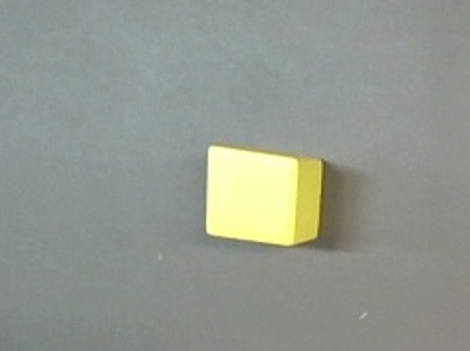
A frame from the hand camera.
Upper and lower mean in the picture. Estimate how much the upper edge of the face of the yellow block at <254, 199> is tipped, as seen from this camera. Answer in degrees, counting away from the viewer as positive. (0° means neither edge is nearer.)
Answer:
-4
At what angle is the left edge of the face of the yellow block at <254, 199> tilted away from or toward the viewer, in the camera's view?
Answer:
21 deg away.
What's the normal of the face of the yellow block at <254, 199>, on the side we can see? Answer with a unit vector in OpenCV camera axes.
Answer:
x=-0.37, y=0.03, z=-0.93
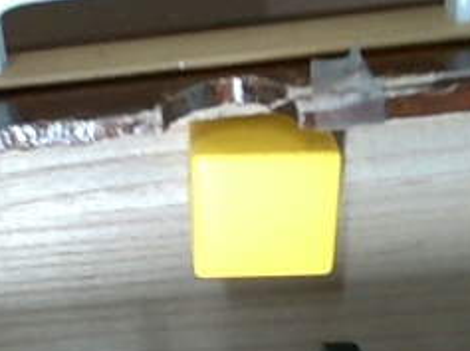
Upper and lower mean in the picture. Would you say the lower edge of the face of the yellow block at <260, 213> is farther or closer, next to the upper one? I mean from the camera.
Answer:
Farther.
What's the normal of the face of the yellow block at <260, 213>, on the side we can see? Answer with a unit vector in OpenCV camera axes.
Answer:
x=0.08, y=0.45, z=-0.89
